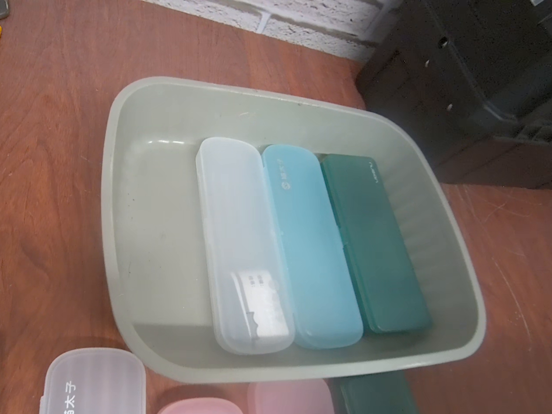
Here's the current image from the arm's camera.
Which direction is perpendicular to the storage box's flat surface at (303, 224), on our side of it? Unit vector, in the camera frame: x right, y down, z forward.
(0.41, -0.49, -0.77)
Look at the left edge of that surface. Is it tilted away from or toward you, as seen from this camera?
Toward me
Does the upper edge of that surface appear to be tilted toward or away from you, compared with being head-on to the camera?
Away from me
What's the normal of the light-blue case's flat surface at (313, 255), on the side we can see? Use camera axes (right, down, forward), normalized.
(0.48, -0.48, -0.73)
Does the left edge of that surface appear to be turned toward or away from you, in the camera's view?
Toward me
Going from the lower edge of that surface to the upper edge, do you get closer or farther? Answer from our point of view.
Farther
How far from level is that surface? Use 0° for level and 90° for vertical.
2 deg
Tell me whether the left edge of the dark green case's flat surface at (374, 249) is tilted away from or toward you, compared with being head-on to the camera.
Toward me
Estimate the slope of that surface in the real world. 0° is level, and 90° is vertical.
4 deg
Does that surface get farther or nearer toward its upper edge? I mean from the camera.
Farther
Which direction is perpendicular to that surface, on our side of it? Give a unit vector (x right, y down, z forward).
(0.43, -0.50, -0.75)
